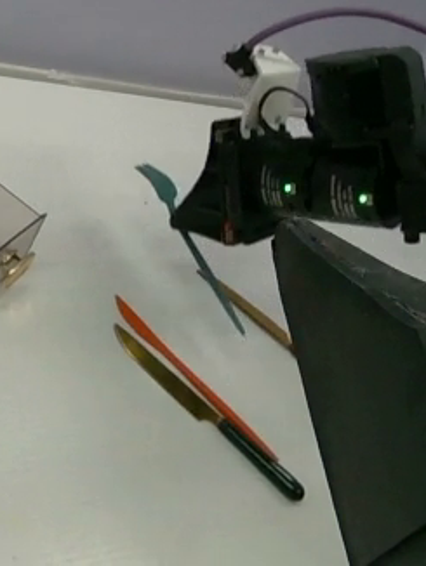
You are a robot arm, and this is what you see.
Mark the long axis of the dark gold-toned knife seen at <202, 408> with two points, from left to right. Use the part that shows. <111, 330> and <303, 496>
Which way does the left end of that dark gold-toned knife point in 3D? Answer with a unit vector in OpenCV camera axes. (-0.78, -0.62, 0.06)
